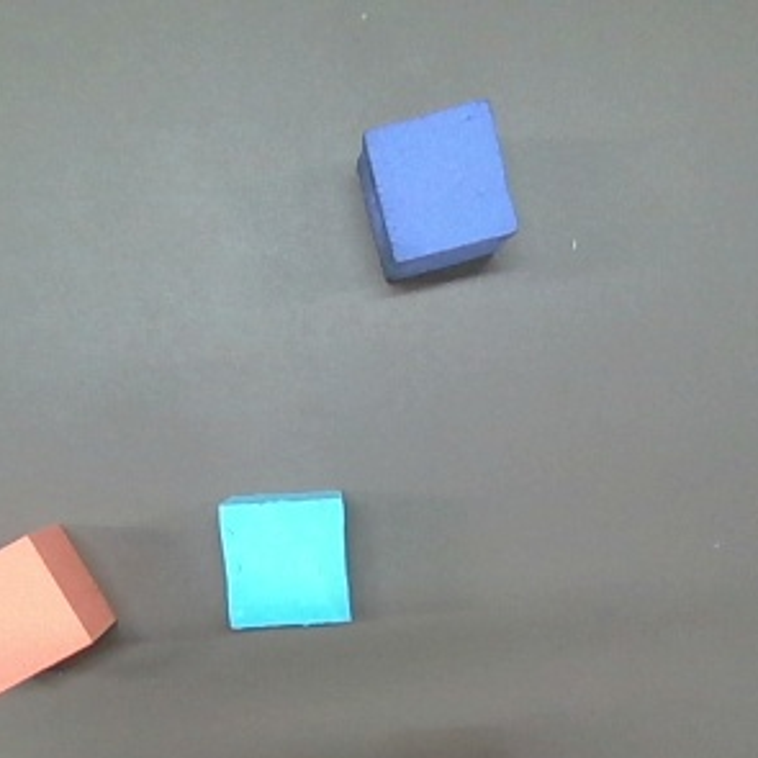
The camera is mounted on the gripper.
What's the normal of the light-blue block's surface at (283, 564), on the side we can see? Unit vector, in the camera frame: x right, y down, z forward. [0.07, -0.09, -0.99]
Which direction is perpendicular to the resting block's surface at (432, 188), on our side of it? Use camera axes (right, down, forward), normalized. [0.02, -0.02, -1.00]
